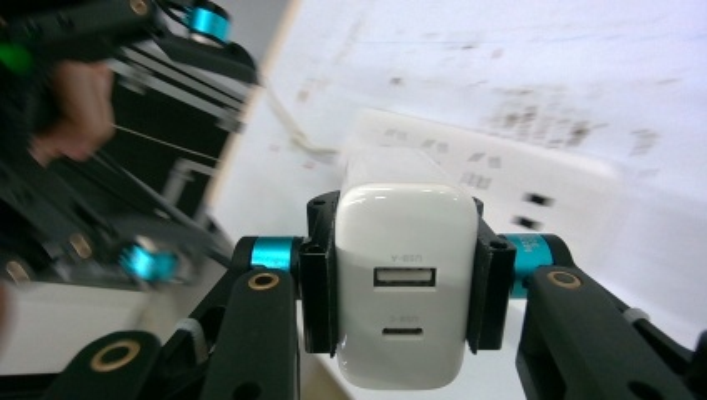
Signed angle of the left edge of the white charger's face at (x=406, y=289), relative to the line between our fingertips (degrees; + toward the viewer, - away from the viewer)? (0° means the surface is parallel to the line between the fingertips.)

-2

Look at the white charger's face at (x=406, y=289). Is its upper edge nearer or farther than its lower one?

nearer

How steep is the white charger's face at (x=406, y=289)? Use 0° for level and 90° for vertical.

54 deg

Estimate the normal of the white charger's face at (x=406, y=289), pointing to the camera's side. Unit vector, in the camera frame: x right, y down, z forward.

x=-0.02, y=0.25, z=-0.97

